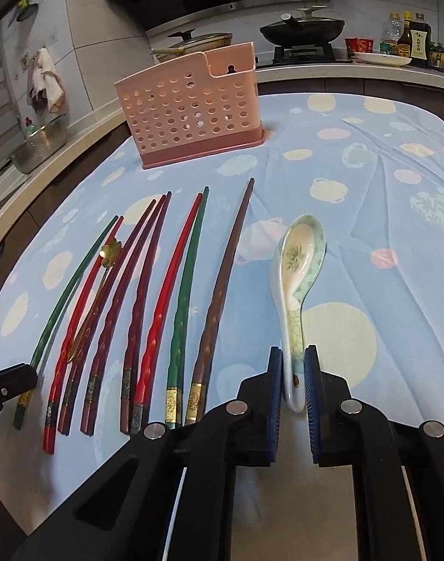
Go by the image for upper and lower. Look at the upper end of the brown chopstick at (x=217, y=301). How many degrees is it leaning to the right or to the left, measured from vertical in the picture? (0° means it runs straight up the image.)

To the right by 14 degrees

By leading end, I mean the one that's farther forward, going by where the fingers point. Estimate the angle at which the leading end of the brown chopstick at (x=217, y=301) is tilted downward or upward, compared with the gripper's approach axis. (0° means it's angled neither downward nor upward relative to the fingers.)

Upward by 37 degrees

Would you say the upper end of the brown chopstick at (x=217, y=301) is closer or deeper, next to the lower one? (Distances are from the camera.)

Deeper

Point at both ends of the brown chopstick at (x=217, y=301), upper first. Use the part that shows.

(x=253, y=178) and (x=193, y=426)

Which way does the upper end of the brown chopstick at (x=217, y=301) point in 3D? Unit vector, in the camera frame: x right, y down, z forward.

x=0.20, y=-0.77, z=0.61

